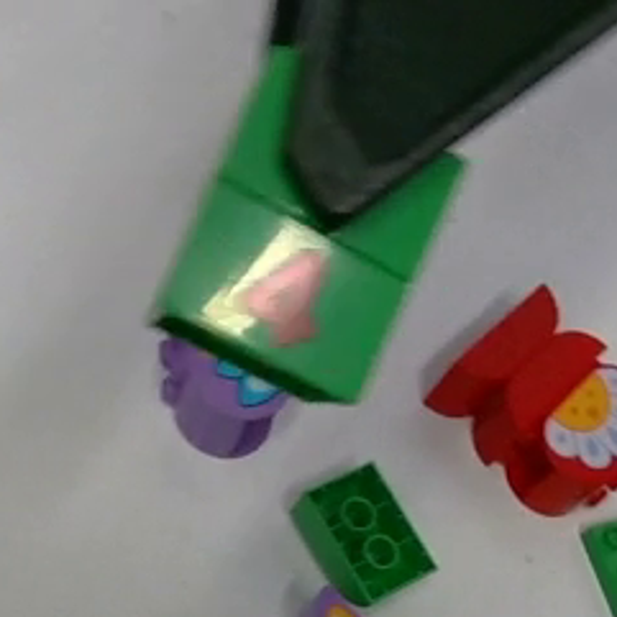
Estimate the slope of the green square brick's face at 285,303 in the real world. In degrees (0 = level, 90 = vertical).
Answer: 35 degrees
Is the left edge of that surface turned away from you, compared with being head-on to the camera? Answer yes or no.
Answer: no
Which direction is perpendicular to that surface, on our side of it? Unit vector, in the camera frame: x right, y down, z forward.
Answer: (0.21, 0.01, -0.98)
